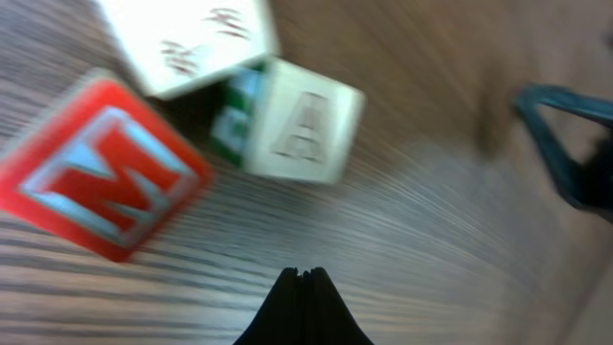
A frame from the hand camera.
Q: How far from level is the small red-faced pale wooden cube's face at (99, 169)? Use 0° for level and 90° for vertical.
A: 4 degrees
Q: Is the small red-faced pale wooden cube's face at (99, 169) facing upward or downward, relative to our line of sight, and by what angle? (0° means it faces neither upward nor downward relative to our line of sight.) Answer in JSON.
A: {"direction": "down", "degrees": 16}
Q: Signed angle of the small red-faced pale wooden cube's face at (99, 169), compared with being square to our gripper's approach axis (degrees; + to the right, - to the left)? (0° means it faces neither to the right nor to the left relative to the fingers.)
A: 36
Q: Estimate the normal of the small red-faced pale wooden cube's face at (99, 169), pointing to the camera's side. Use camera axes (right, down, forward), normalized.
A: (0.58, 0.28, -0.77)
